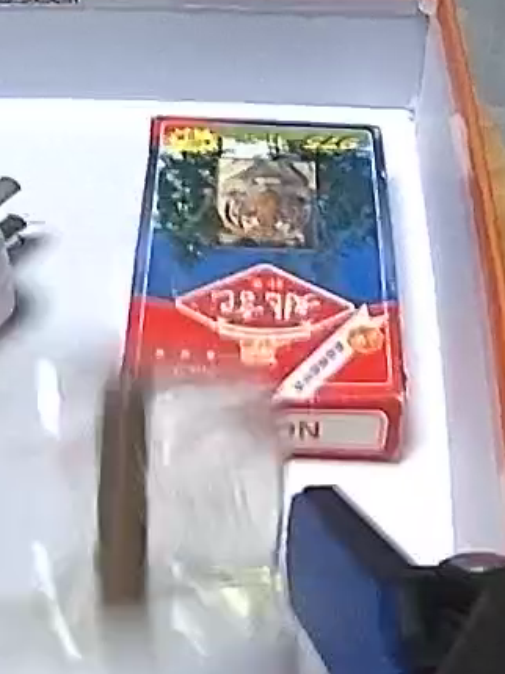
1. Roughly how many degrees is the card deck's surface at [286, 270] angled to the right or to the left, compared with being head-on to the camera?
3° right
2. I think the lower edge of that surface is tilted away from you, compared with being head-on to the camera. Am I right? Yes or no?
No
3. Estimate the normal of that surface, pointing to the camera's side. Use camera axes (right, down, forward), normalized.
(0.02, -0.65, -0.76)
